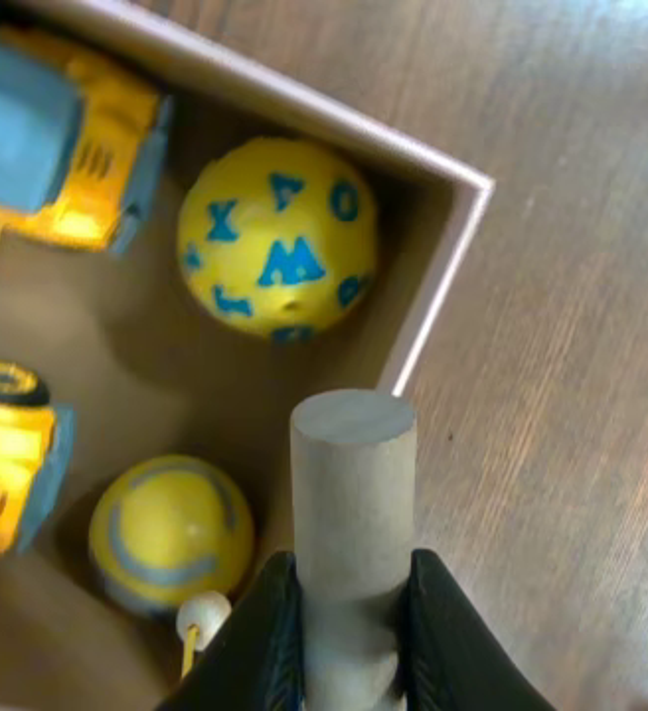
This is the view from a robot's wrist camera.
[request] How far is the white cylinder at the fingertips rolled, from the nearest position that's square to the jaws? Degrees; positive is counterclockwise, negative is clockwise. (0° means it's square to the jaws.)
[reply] -1
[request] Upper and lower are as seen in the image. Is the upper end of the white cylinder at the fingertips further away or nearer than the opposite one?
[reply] nearer
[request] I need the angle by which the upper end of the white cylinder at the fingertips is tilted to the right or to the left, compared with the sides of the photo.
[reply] to the right by 2 degrees
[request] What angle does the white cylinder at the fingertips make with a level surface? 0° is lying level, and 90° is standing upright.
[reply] 2 degrees
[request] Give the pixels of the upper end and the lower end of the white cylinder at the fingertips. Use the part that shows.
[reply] 356,392 and 347,710
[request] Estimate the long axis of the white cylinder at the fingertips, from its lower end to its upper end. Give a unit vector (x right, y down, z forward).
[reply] x=0.01, y=-0.96, z=-0.30
